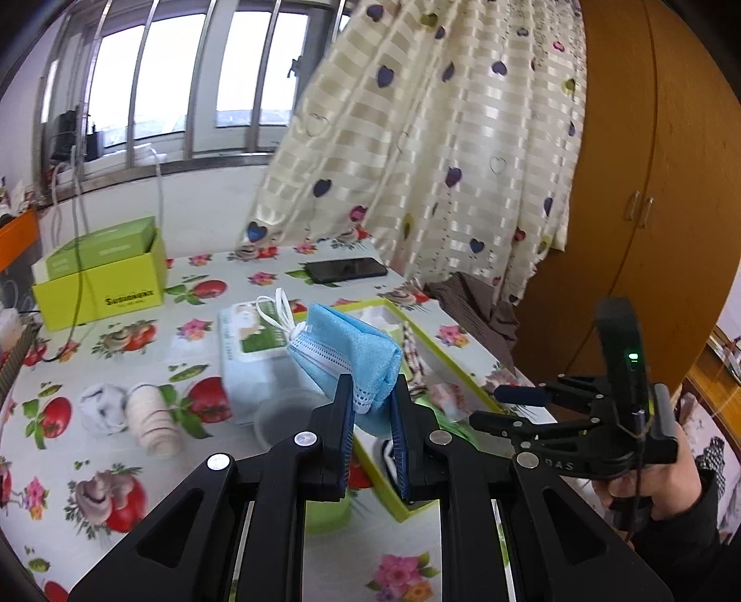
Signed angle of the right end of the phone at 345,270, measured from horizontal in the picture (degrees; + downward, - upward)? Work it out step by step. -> Ends: right 387,266; left 304,275
Result: -6
